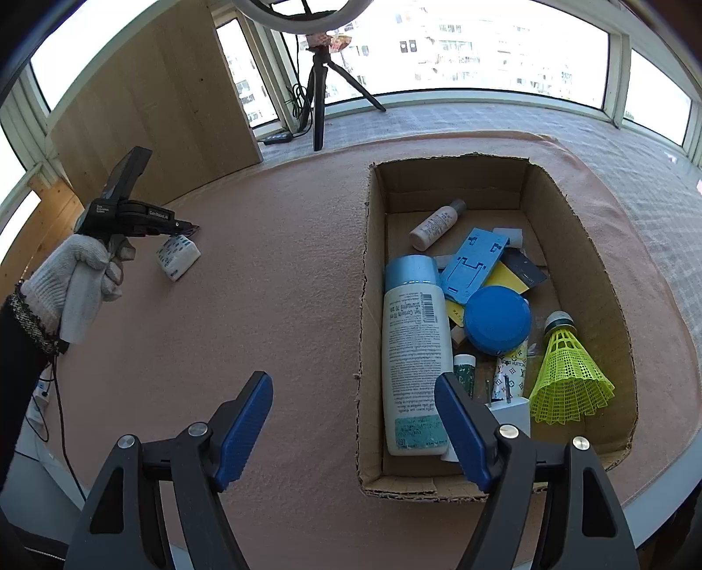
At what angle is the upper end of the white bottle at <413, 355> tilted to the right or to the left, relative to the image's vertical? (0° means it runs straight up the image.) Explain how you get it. Ends: upper <412, 254>; lower <409, 456>
Result: 1 deg to the right.
